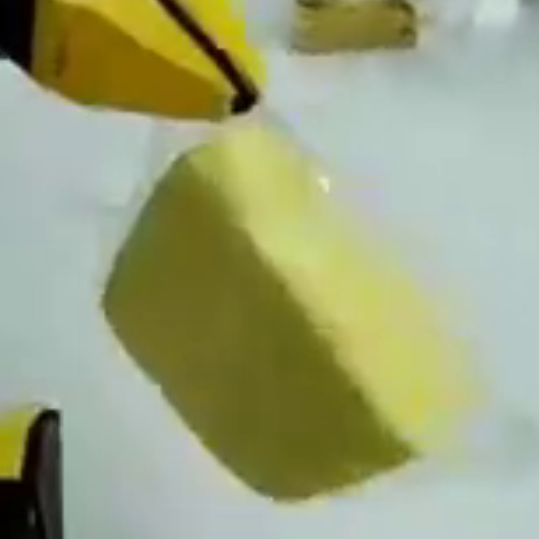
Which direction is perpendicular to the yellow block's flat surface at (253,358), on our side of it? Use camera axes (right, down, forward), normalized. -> x=-0.63, y=0.36, z=-0.68
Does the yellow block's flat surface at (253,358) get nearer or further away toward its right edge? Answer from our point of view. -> nearer
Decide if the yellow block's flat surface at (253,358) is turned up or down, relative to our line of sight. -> down
